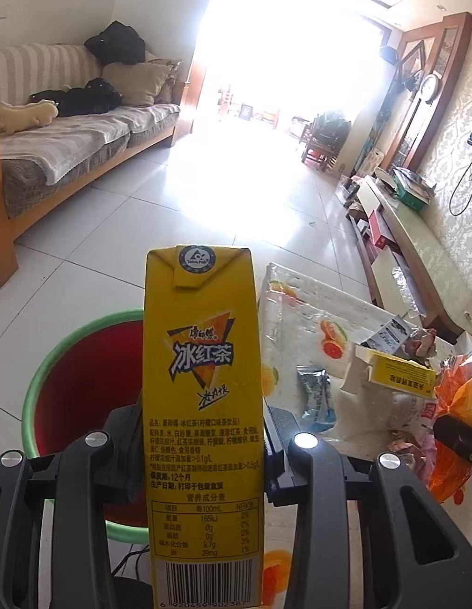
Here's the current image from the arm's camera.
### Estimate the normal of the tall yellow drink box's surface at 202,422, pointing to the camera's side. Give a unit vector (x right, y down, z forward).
x=0.14, y=-0.34, z=-0.93

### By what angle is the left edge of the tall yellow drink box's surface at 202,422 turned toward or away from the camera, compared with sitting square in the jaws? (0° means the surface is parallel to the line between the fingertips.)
0 degrees

